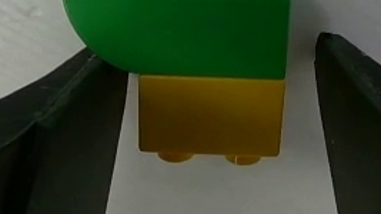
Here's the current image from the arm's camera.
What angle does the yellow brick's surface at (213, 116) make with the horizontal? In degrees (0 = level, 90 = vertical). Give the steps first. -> Normal (right, down, forward): (-0.07, 0.52, -0.85)
Up: (-0.05, 0.48, -0.87)
Result: 3 deg
